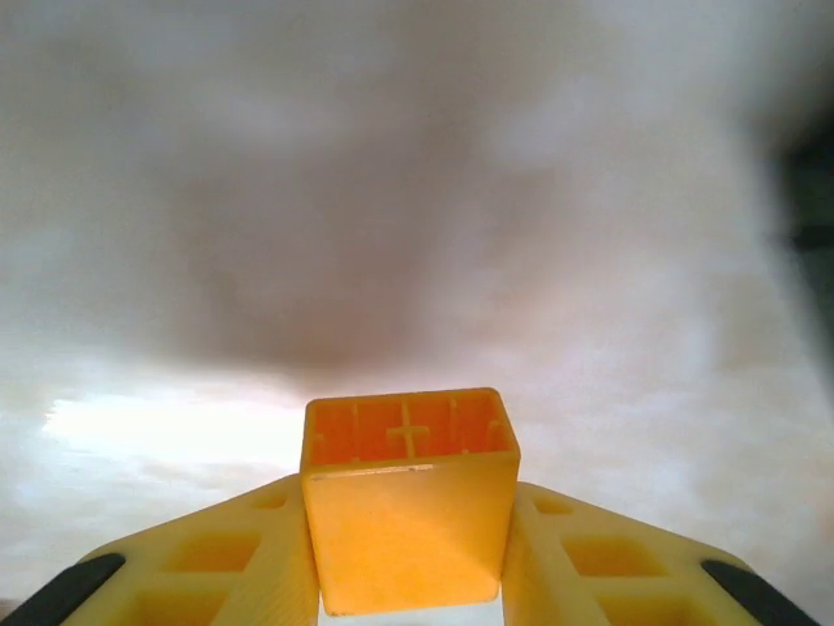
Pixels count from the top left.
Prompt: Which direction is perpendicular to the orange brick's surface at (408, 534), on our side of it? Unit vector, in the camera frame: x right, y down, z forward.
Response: (0.10, 0.46, -0.88)

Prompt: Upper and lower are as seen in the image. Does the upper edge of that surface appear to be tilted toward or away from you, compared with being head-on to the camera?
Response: toward

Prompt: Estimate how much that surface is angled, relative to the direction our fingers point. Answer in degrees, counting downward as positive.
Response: 2

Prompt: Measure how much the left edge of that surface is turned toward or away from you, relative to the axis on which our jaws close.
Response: toward by 5°

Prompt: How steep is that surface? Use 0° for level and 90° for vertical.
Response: 14°

